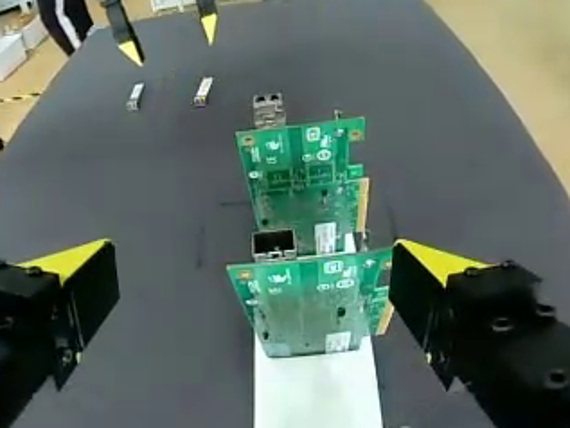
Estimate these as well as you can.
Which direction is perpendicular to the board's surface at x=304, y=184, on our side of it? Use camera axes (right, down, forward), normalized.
(0.07, 0.79, -0.62)
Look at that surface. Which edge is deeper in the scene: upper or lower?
lower
